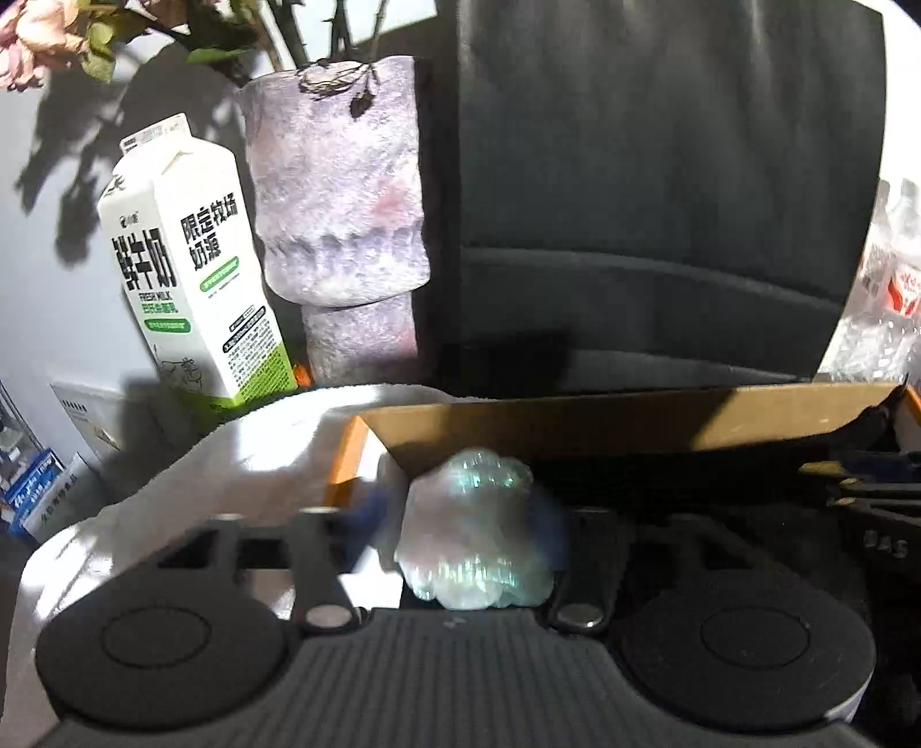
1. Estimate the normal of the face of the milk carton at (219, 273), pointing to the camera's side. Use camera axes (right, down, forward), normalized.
(0.96, 0.11, -0.24)
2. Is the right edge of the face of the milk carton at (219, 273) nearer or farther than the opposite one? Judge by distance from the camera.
farther
